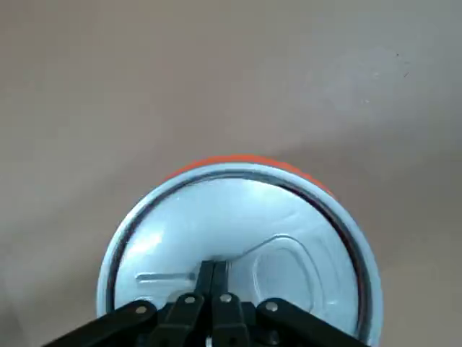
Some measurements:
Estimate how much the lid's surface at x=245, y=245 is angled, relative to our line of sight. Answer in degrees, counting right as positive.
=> 0
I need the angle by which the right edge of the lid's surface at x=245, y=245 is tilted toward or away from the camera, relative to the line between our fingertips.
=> 2 degrees toward the camera
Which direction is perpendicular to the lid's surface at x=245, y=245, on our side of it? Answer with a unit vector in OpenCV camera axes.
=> [-0.04, -0.01, -1.00]
